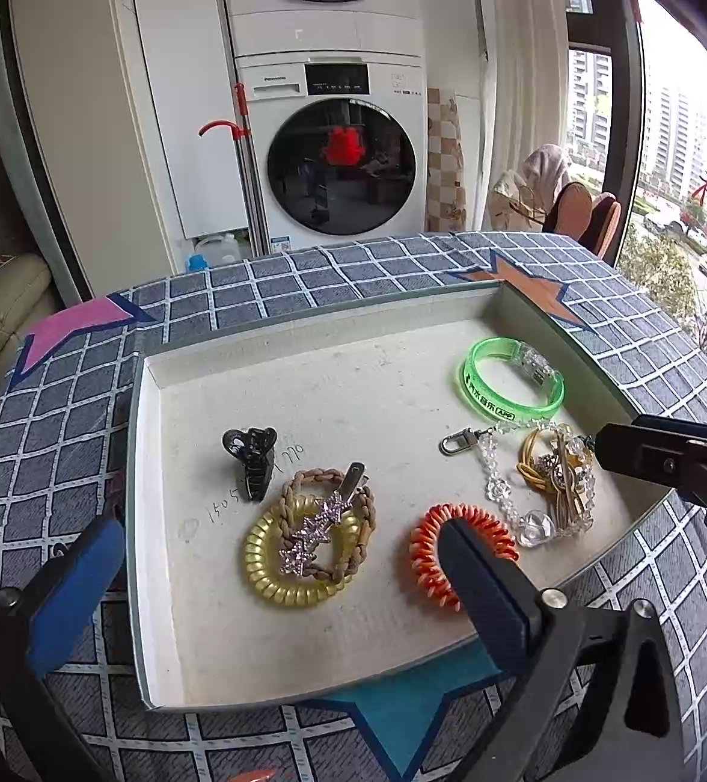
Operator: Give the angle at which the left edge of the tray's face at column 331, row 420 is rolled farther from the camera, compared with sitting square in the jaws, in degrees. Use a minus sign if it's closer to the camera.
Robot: 8
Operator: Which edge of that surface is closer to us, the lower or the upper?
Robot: Lower
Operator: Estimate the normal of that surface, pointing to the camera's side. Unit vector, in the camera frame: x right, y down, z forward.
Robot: [0.02, -0.70, -0.72]
